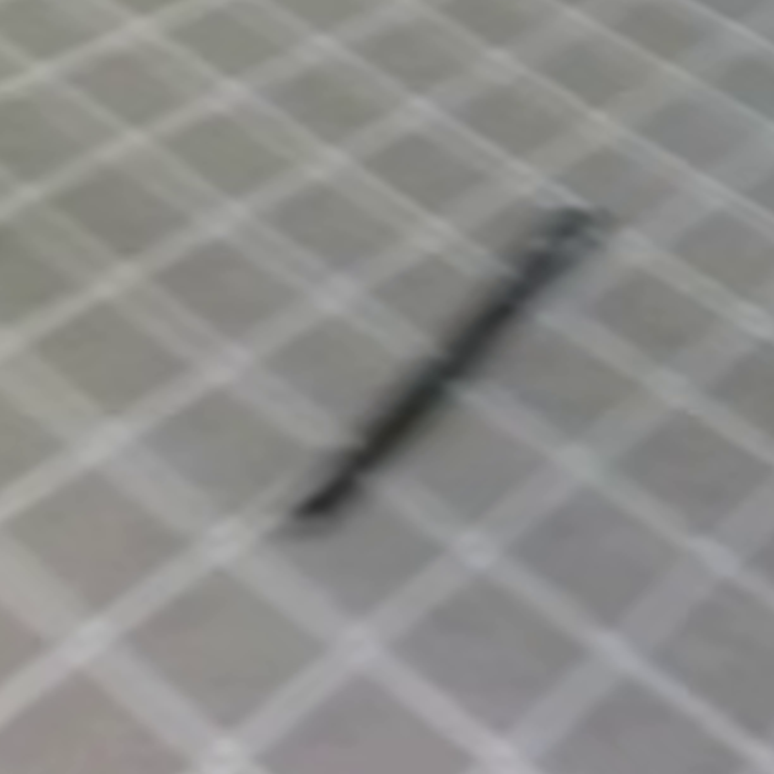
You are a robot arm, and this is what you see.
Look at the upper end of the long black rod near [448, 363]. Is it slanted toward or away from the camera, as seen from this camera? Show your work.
Ends: upper [592, 206]; lower [300, 524]
Axis, lower to upper (right, down, forward): [0.56, -0.61, 0.56]
Result: Away
